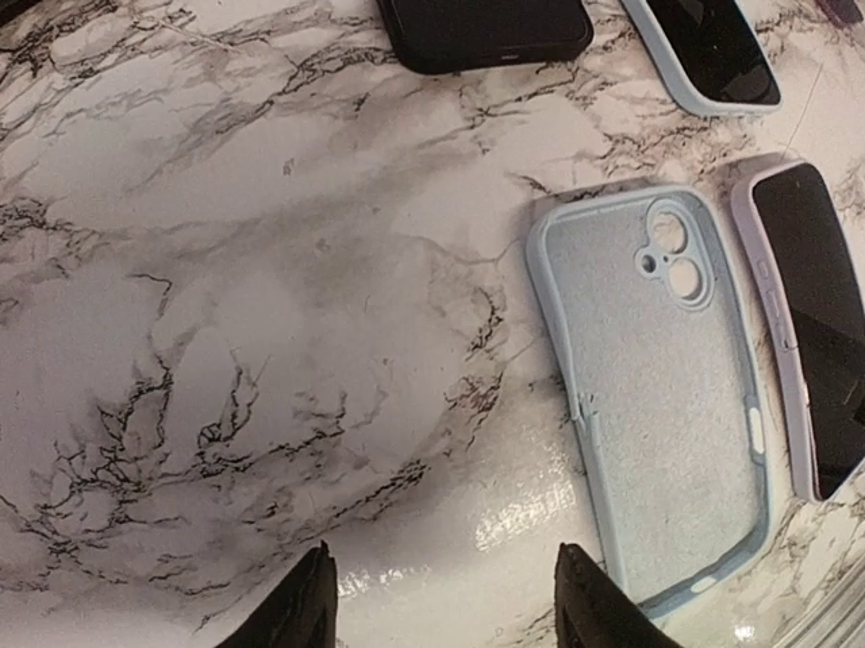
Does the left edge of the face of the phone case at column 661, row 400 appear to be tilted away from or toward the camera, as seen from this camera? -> Toward.
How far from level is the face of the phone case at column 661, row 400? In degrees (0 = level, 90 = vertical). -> 1°.
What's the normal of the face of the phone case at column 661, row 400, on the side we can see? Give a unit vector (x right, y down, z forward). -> (0.15, -0.06, -0.99)
